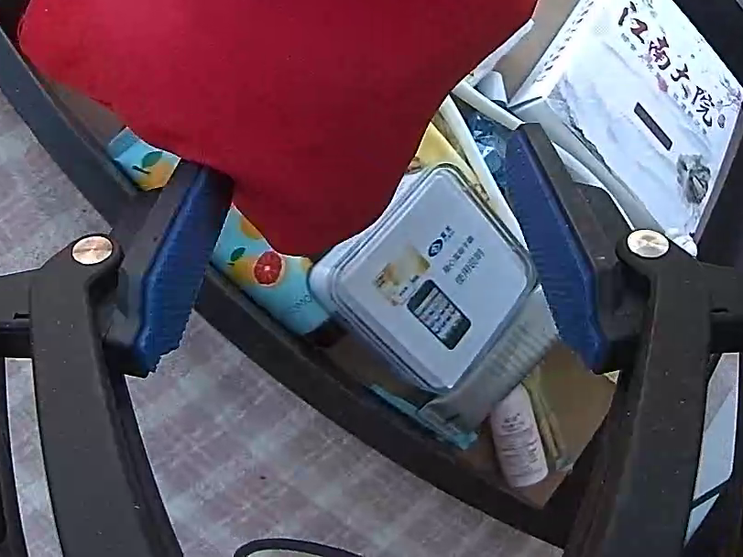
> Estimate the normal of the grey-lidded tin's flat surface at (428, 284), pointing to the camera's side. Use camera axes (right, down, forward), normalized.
[0.42, 0.05, -0.91]
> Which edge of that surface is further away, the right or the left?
The right edge.
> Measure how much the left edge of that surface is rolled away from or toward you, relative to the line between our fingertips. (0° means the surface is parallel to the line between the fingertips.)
Toward me by 24 deg.
